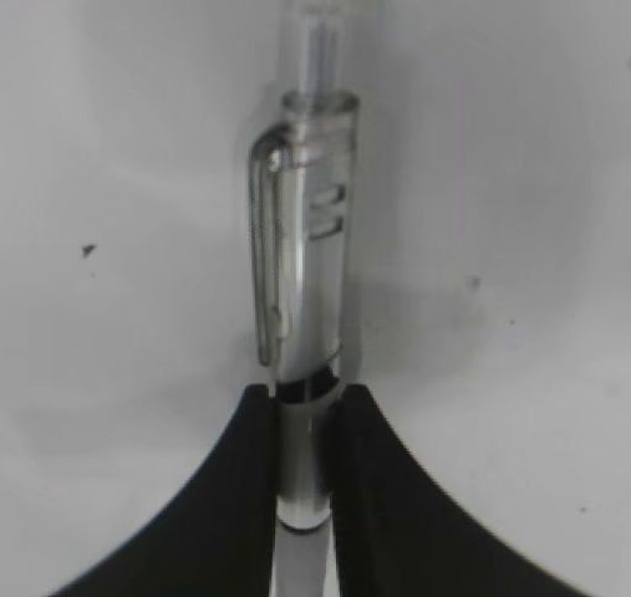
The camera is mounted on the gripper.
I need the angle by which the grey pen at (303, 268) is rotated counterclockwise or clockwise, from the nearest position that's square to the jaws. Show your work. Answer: Ends: lower (298, 530); upper (309, 3)
Axis, upper to lower (right, down, forward): x=-0.03, y=0.89, z=0.46
Fingers: x=-0.04, y=-0.45, z=0.89
Result: CW by 1 degree.
